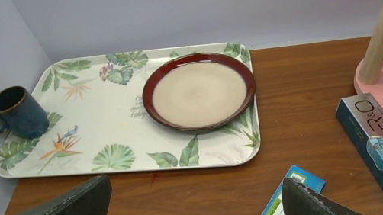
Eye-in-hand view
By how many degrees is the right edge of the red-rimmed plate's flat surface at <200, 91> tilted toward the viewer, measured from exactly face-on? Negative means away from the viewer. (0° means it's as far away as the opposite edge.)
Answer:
10
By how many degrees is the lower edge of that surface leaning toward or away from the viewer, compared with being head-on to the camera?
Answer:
toward the viewer by 46°
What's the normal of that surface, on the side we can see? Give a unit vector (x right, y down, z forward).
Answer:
(-0.15, -0.68, -0.72)
